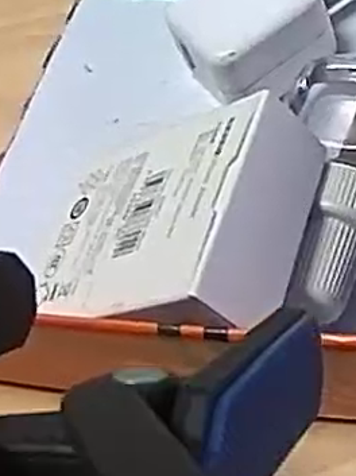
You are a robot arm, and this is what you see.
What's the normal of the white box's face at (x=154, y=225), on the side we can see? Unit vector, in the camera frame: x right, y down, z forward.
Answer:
[-0.70, -0.54, -0.47]
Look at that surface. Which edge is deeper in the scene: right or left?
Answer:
the left edge
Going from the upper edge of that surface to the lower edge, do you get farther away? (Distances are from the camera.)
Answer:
no
